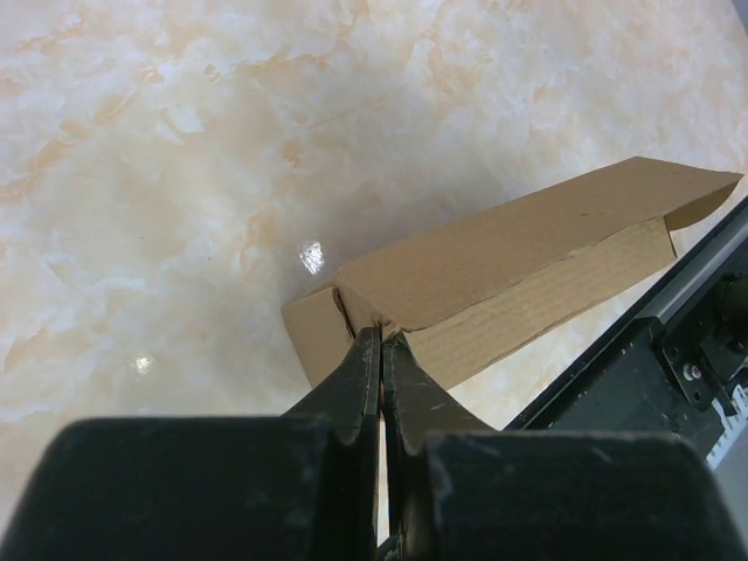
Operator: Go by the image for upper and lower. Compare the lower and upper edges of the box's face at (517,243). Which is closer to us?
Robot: lower
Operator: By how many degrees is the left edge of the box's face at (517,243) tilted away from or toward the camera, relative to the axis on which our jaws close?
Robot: away by 6°
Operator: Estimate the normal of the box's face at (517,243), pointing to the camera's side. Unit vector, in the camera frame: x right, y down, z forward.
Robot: x=-0.12, y=-0.87, z=-0.48
